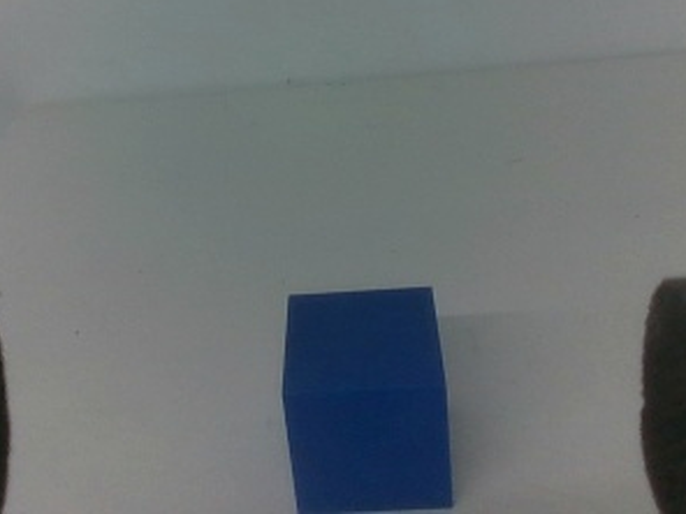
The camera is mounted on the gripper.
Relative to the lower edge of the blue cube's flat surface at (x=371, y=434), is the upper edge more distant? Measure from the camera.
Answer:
no
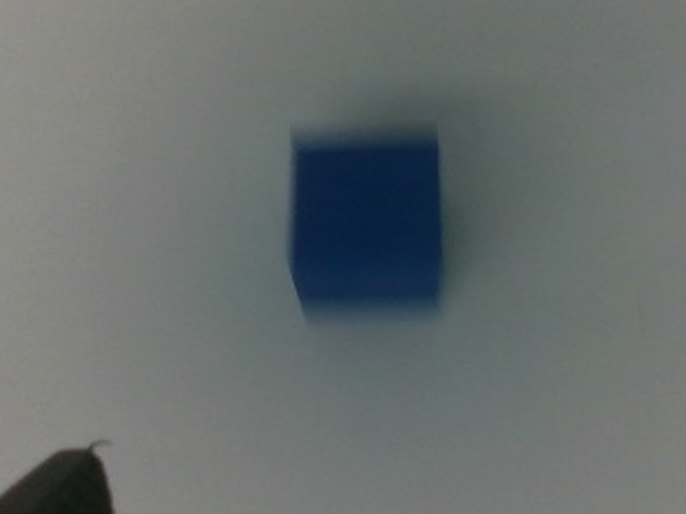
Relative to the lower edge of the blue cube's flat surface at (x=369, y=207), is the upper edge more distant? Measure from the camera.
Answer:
yes
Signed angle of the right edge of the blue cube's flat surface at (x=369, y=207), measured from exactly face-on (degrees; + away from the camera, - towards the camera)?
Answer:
-4
